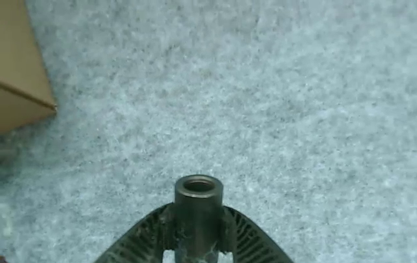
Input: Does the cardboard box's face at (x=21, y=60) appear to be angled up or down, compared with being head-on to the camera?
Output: up
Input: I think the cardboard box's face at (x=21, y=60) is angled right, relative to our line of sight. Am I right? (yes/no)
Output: yes
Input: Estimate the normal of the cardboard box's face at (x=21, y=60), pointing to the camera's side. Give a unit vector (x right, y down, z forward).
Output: x=0.93, y=-0.36, z=-0.02
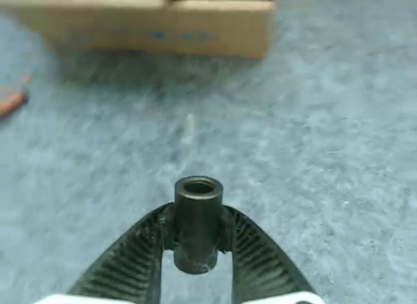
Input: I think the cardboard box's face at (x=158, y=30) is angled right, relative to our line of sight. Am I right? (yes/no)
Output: no
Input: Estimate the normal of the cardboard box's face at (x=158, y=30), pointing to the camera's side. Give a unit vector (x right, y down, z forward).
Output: x=-0.09, y=0.99, z=-0.10
